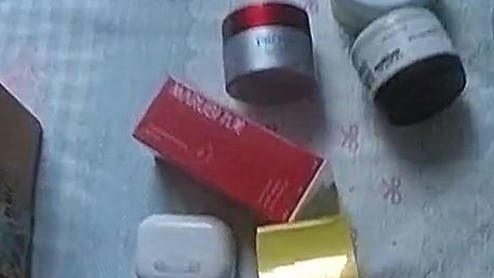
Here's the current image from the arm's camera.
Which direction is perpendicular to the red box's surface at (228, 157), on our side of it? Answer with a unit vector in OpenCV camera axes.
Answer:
(-0.21, -0.30, -0.93)
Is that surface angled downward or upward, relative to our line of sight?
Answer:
up
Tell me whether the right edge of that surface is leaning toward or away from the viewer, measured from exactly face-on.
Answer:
toward
